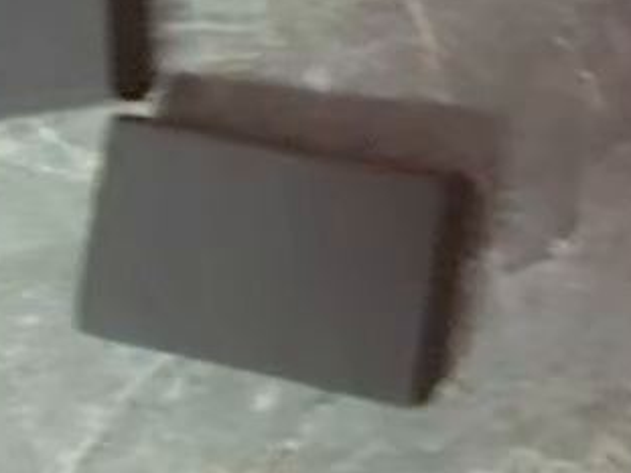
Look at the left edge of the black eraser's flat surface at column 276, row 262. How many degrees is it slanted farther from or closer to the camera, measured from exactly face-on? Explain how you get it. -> Normal (right, down, forward): x=-0.42, y=0.05, z=-0.91
Result: farther from the camera by 27 degrees
